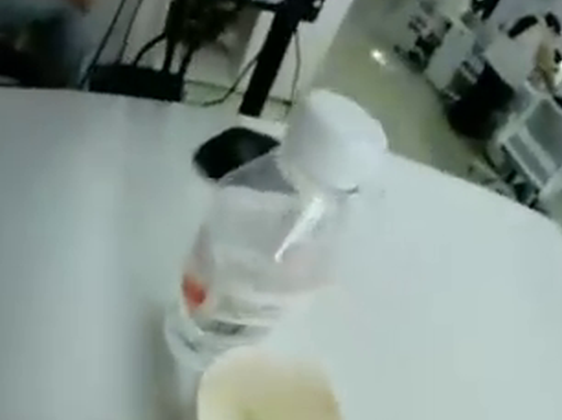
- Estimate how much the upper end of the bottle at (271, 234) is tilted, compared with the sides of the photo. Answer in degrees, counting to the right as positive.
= 34
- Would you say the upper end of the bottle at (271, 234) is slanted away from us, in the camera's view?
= No.
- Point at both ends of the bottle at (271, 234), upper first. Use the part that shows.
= (355, 103) and (179, 360)
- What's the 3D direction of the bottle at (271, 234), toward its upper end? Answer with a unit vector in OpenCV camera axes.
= [0.49, -0.73, -0.46]
